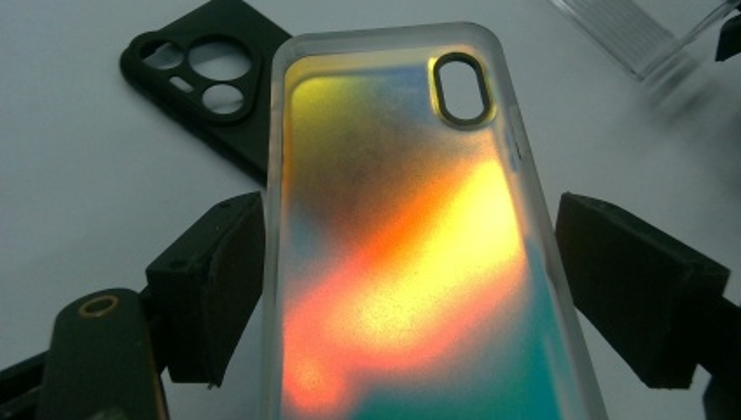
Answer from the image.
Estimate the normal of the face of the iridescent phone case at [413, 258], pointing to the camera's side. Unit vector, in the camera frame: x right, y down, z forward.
(-0.05, -0.32, -0.94)
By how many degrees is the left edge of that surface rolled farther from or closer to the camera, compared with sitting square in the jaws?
farther by 3 degrees
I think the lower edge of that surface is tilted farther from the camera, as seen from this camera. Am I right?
no
